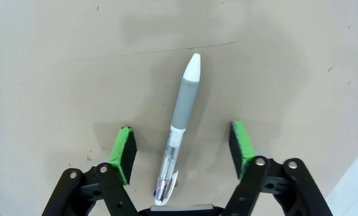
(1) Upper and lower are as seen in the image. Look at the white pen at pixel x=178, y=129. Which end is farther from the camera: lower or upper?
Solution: the lower end
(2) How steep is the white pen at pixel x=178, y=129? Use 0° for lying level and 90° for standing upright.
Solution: 2 deg
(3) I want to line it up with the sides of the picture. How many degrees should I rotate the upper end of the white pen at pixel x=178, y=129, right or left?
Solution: turn it left by 14 deg
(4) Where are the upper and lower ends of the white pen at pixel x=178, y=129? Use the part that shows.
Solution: x=196, y=53 and x=159, y=205
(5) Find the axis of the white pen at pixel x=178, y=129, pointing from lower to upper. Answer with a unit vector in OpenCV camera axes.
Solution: (0.20, -0.87, -0.45)
